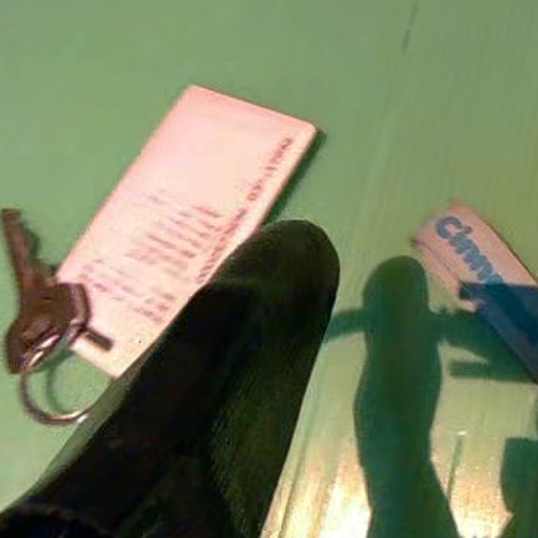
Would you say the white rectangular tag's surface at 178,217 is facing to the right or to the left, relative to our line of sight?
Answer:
to the left
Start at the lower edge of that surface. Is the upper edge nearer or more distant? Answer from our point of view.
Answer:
more distant
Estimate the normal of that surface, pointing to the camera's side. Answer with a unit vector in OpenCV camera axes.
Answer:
[-0.43, -0.37, -0.82]
